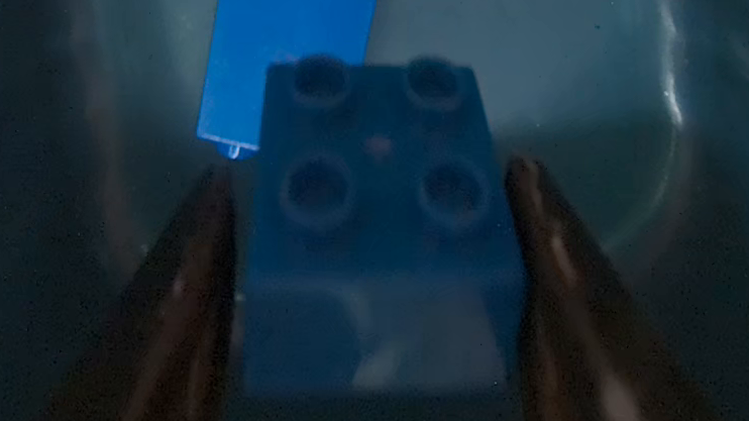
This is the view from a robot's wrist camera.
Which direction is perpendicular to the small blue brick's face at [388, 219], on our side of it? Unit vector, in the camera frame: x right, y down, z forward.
(0.07, -0.54, -0.84)
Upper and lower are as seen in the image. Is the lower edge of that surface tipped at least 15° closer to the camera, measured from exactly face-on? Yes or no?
Yes.
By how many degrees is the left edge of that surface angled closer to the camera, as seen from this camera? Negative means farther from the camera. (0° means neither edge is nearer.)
5
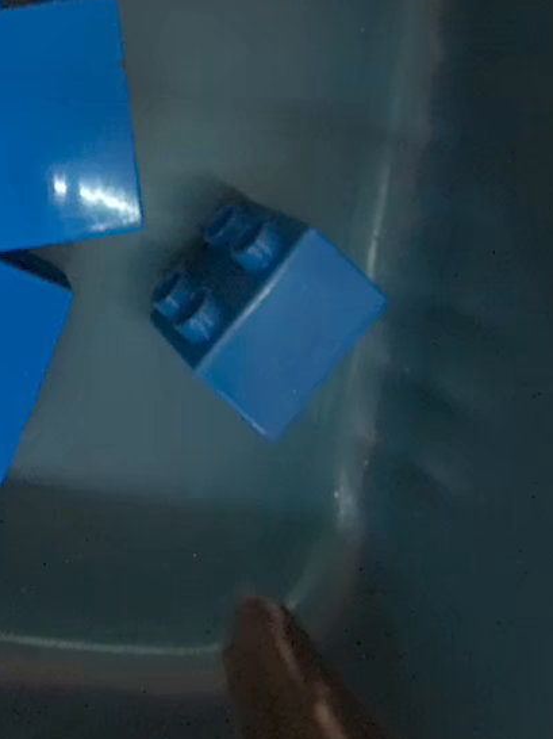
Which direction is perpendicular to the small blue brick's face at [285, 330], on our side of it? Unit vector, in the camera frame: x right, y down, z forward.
(0.36, 0.28, -0.89)
